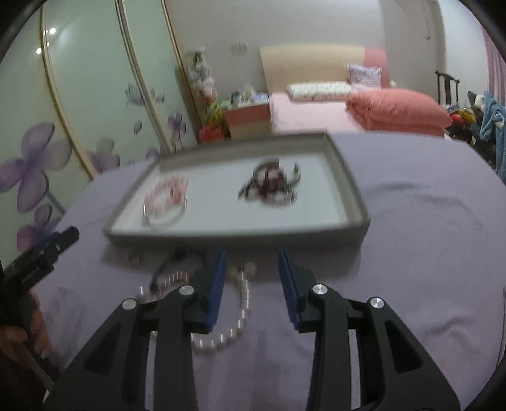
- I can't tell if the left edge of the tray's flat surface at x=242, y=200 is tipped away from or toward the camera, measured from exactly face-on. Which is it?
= away
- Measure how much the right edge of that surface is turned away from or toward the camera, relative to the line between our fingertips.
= toward by 11°
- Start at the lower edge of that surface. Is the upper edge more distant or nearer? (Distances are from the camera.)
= more distant
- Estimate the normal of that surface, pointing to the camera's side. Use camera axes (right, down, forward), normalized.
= [-0.19, -0.72, -0.67]
